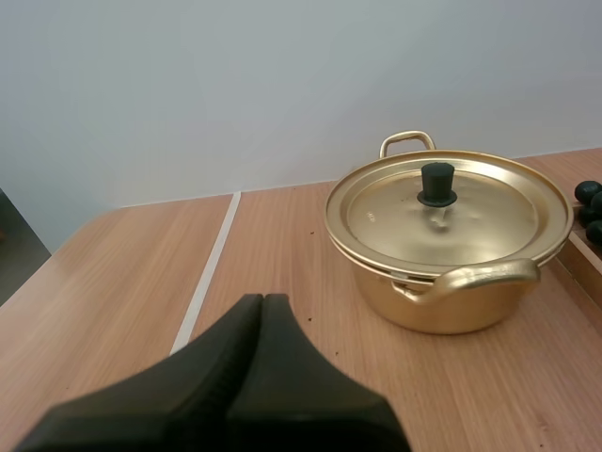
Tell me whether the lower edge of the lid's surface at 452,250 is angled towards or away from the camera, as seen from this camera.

Towards

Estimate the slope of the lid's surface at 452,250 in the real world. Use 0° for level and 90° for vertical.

1°

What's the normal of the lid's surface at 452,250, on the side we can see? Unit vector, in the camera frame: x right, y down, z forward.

x=-0.18, y=-0.82, z=-0.54

